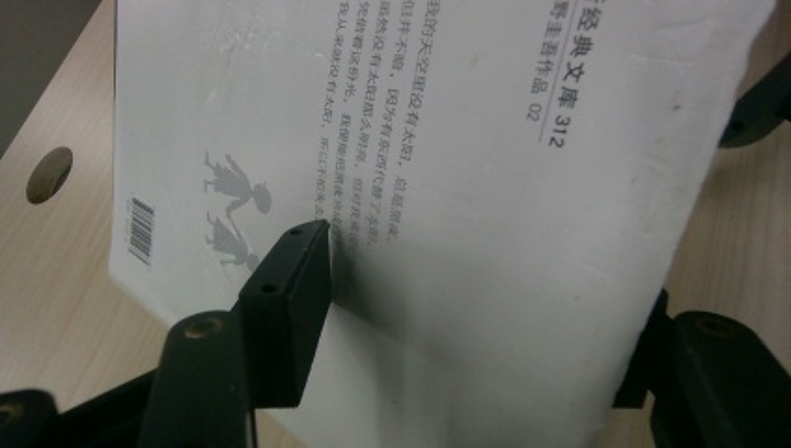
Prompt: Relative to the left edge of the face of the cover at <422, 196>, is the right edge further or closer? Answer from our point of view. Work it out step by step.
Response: Normal (right, down, forward): x=-0.56, y=0.08, z=-0.82
Result: Closer.

